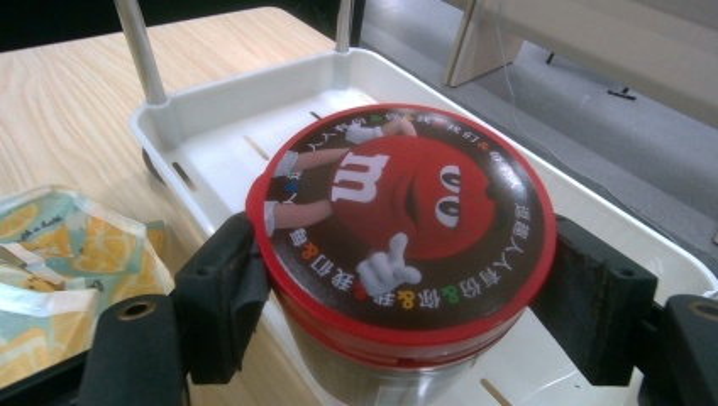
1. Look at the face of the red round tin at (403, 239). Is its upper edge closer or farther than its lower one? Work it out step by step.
Normal (right, down, forward): x=0.00, y=-0.59, z=-0.80
Result: farther
